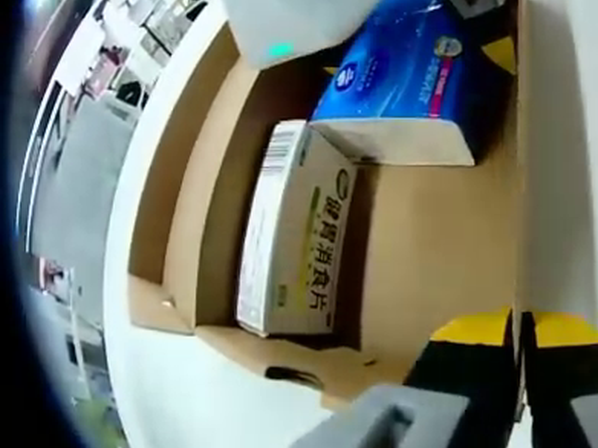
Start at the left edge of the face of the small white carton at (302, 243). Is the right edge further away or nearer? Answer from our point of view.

Further away.

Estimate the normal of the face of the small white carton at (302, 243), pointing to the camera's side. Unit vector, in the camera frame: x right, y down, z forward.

(0.71, 0.06, -0.70)

